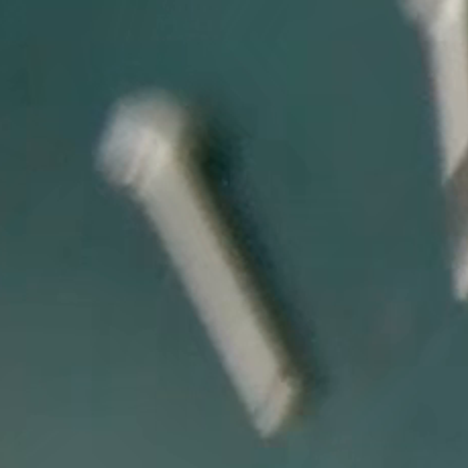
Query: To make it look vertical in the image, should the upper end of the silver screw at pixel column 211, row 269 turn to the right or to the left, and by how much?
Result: turn it to the right by 27°
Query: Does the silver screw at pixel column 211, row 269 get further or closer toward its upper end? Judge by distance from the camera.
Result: further
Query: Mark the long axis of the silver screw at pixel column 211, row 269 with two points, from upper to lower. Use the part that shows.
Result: column 122, row 94 and column 292, row 429
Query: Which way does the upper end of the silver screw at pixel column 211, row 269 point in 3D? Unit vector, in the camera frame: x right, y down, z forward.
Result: [-0.29, -0.85, 0.45]
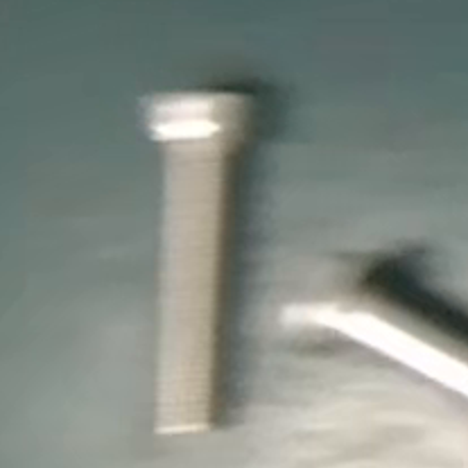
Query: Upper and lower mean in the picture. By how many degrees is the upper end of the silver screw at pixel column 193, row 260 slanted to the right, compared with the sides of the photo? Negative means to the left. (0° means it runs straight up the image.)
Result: 4
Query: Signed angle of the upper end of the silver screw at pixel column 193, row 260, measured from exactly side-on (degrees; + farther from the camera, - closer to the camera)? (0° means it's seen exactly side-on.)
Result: -3
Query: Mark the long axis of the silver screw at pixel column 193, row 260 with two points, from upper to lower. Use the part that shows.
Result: column 204, row 87 and column 183, row 433
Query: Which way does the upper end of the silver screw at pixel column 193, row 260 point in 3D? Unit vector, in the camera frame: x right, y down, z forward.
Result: [0.07, -1.00, -0.03]
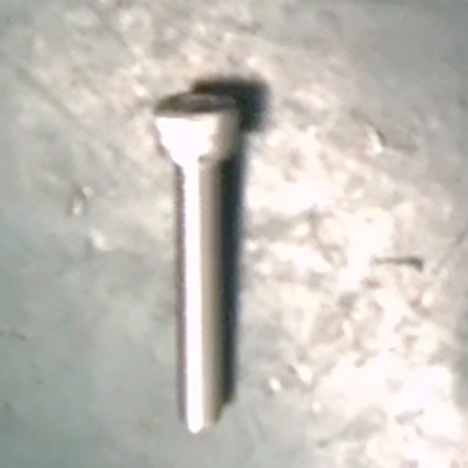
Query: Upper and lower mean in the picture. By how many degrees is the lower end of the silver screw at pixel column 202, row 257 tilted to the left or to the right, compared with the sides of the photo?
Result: to the right by 1°
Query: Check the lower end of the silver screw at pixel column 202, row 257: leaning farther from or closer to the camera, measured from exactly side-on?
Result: farther from the camera
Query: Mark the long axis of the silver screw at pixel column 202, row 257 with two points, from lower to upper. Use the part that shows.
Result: column 206, row 430 and column 199, row 90
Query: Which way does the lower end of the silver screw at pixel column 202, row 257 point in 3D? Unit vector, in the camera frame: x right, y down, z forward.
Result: [0.03, 0.91, 0.41]
